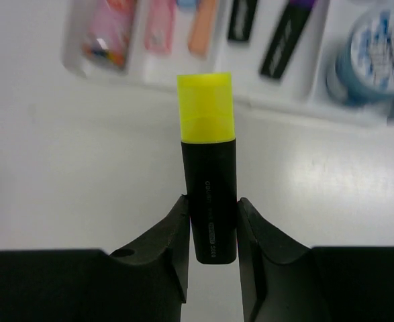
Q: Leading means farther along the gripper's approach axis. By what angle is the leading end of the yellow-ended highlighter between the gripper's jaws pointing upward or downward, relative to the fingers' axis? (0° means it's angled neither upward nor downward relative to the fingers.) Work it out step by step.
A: Ends: upper (204, 74); lower (214, 264)
Axis, lower to upper (right, down, forward): x=-0.06, y=-0.97, z=-0.25
Fingers: x=0.05, y=-0.75, z=0.66
Result: 56 degrees upward
